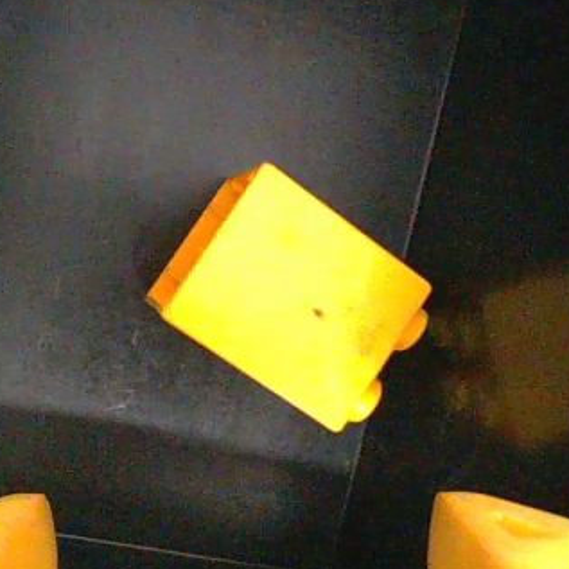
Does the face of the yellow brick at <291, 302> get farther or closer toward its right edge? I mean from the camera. Farther.
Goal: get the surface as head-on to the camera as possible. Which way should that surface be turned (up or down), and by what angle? Turn it 7° up.
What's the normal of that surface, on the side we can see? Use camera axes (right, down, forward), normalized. x=0.20, y=0.09, z=-0.97
